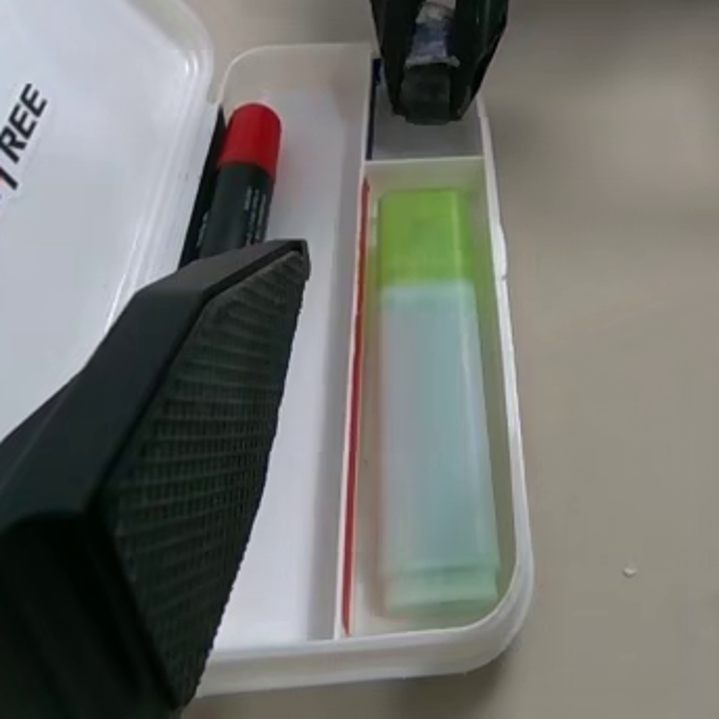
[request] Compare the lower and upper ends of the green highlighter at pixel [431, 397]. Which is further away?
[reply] The upper end.
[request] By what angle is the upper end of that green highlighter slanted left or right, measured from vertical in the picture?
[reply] Left by 4 degrees.
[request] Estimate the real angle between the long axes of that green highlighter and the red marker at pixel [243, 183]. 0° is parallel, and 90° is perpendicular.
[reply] 7 degrees.
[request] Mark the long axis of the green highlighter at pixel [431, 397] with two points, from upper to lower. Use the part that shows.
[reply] [418, 190] and [446, 623]
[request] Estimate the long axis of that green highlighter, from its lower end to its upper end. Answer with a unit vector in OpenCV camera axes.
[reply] x=-0.02, y=-0.86, z=0.52
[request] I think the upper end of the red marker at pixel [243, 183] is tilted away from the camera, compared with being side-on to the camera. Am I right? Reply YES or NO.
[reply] YES
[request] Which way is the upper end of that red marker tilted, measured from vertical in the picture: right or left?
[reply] Right.
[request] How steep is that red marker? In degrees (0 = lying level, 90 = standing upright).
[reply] 4 degrees.
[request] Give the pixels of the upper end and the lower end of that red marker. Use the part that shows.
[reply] [260, 105] and [226, 261]
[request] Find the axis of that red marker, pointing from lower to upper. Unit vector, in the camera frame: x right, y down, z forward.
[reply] x=0.03, y=-0.80, z=0.61
